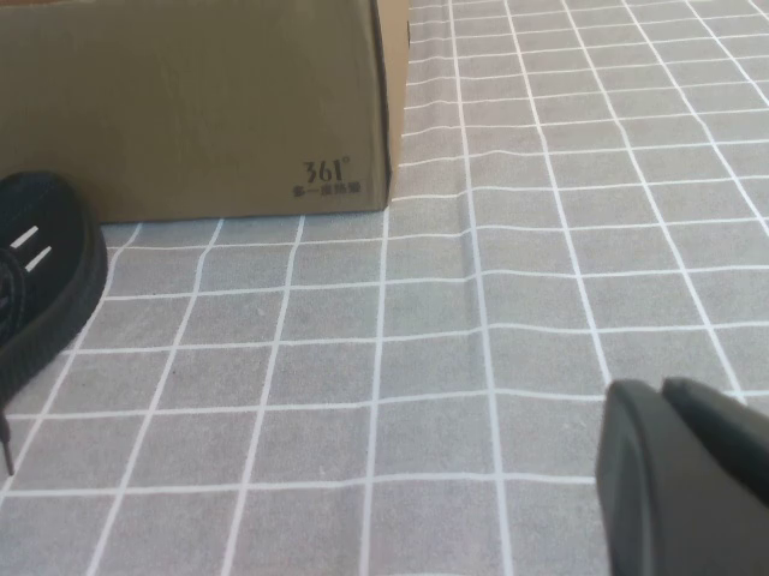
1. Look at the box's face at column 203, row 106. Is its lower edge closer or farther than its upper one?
Farther
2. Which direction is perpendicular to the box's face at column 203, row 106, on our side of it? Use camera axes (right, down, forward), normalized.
[-0.05, 0.68, -0.73]
